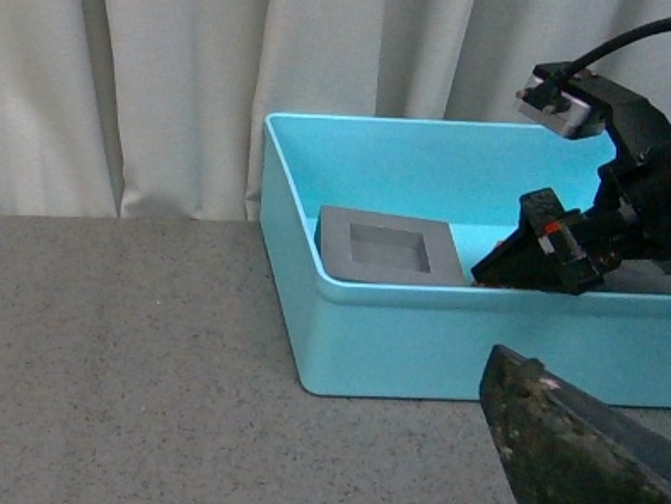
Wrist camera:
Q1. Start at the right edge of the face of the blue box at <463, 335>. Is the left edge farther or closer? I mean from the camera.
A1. closer

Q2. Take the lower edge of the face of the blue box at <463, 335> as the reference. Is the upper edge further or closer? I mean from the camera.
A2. closer

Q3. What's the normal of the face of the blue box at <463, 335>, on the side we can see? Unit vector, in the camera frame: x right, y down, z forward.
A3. (0.20, 0.65, -0.73)

